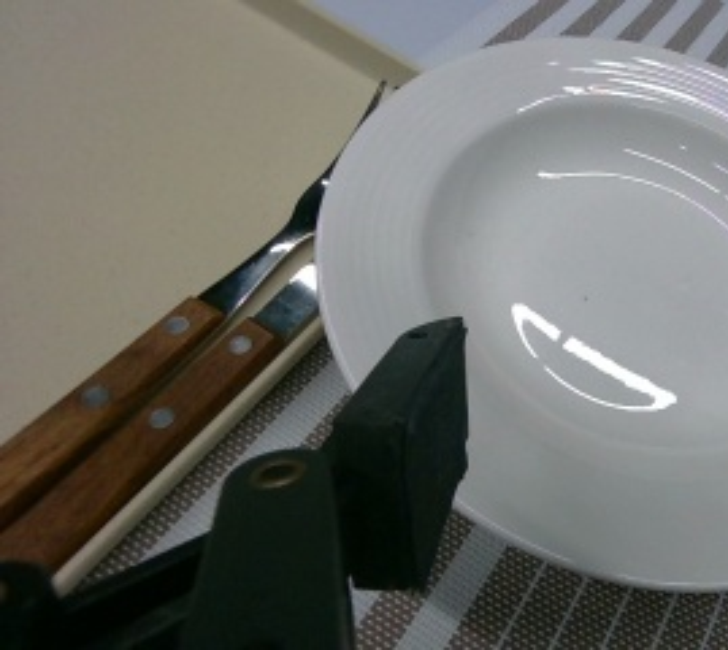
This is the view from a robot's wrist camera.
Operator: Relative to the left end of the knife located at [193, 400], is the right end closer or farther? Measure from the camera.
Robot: farther
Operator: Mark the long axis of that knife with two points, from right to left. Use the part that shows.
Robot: [327, 277] and [11, 563]
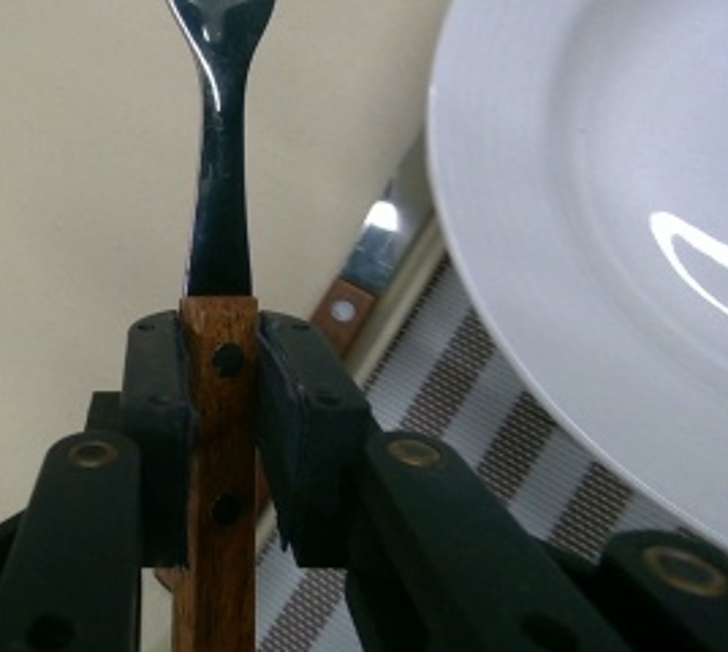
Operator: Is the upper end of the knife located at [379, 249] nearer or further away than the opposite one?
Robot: further away
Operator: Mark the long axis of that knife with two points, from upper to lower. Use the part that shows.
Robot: [435, 139] and [327, 349]
